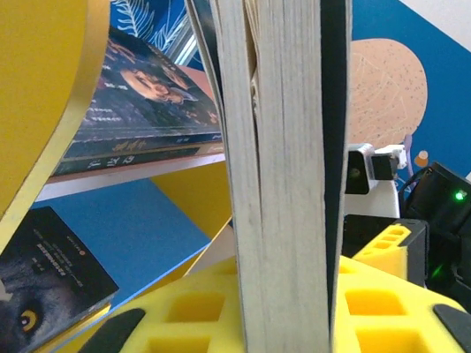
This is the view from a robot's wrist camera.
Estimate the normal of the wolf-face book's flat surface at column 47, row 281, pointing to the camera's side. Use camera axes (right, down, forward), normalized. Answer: x=0.59, y=-0.71, z=-0.38
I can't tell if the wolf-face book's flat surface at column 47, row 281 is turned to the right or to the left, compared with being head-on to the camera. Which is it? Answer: right
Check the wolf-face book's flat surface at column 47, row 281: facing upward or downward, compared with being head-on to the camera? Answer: up
